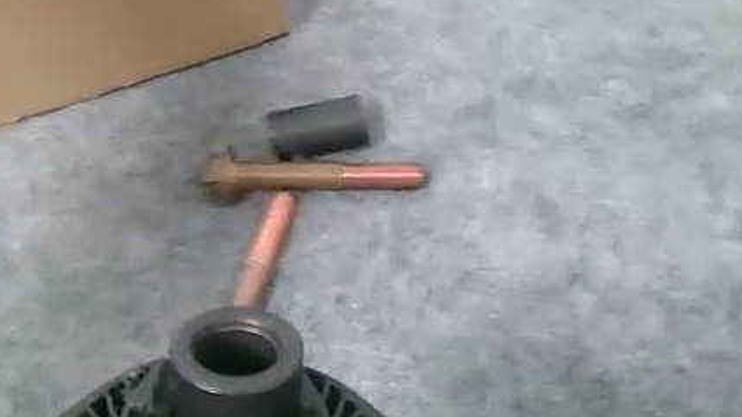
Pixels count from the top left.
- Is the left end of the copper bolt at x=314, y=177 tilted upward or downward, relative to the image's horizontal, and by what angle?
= 1 degree down
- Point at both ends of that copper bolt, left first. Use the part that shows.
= x=203, y=178 and x=426, y=176
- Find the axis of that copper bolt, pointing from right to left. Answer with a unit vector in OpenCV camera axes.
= (-1.00, 0.00, 0.03)
